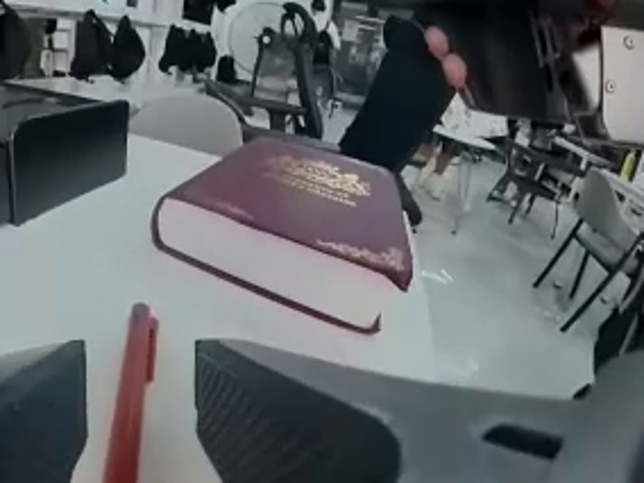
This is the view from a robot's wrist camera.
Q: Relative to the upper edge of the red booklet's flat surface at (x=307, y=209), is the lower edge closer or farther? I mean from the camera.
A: closer
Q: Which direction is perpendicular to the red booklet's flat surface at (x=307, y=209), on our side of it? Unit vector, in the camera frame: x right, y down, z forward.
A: x=0.30, y=-0.84, z=-0.45
